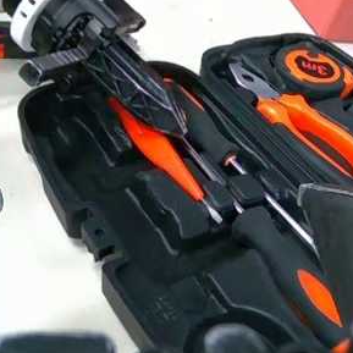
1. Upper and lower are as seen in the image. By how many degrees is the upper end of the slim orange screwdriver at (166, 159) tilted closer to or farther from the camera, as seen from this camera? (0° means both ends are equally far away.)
28 degrees farther
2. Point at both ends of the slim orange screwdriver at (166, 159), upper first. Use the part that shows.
(108, 99) and (224, 220)
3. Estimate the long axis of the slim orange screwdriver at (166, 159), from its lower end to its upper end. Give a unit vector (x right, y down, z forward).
[-0.62, -0.66, 0.42]
